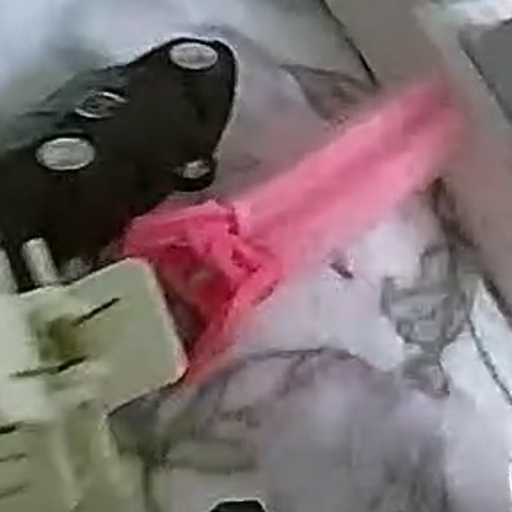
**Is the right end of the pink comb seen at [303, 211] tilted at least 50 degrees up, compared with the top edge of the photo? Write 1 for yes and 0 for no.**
0

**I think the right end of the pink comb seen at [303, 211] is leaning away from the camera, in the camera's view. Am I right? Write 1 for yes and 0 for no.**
1

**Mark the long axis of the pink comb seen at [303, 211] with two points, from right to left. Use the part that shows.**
[460, 107] and [143, 311]

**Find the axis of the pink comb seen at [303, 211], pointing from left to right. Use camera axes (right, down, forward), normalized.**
[0.66, -0.41, 0.63]

